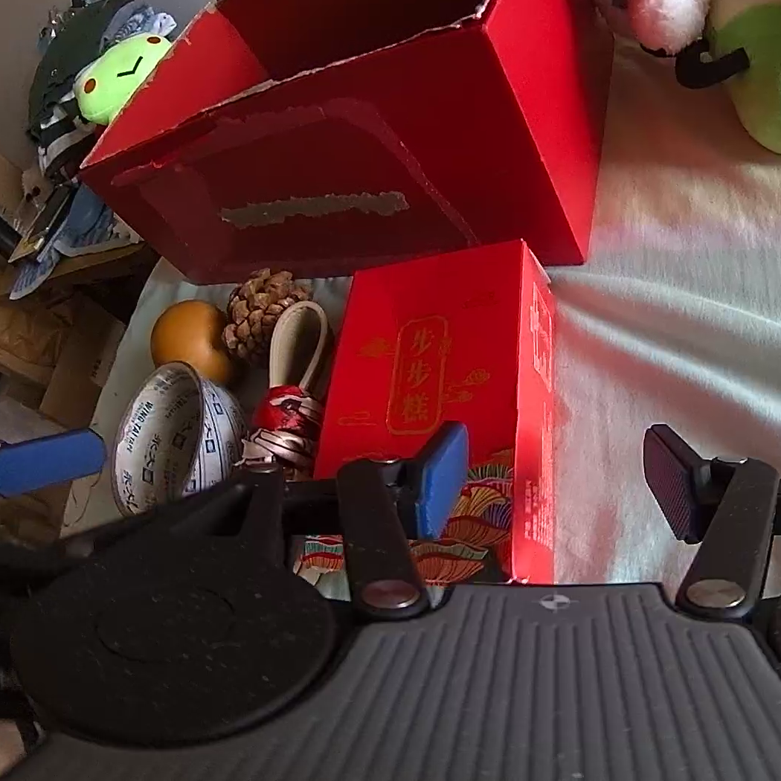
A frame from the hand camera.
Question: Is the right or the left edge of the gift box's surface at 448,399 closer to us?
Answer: right

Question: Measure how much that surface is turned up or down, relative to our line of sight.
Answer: up by 24°

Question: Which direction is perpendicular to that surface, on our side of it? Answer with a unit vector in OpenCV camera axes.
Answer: (-0.51, -0.38, -0.77)

